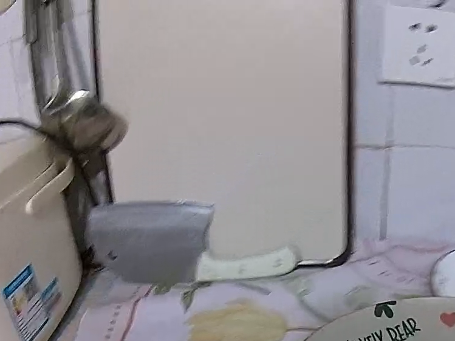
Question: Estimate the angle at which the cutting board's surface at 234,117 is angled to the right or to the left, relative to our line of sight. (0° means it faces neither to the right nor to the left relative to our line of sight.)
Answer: 11° to the left

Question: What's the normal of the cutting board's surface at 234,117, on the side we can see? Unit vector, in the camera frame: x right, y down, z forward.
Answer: [-0.21, 0.18, -0.96]

